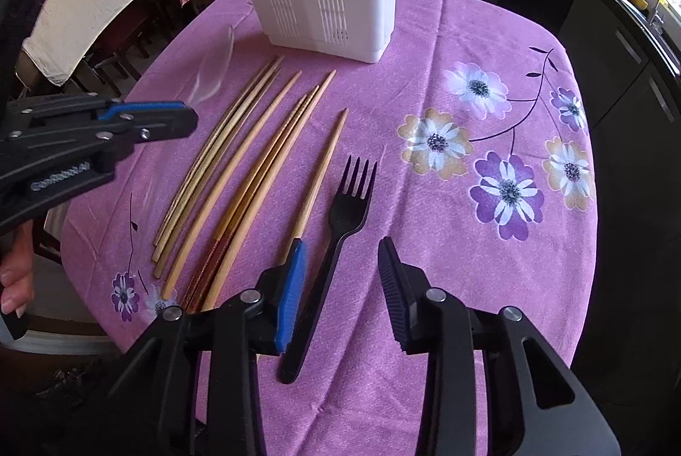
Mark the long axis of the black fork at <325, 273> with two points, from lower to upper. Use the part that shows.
<284, 383> and <365, 159>

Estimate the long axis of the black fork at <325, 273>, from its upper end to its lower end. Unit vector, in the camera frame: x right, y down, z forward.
(-0.33, 0.93, -0.17)

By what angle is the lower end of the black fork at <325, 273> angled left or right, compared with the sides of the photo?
left by 20°

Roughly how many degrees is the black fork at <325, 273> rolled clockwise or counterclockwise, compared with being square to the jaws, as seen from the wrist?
clockwise by 23°

